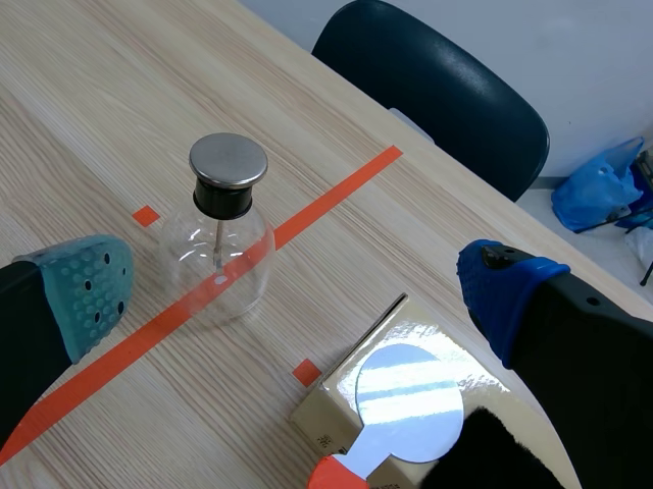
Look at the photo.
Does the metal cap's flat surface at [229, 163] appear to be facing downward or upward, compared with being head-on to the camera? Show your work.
Normal (right, down, forward): x=0.28, y=-0.55, z=-0.79
Result: Upward
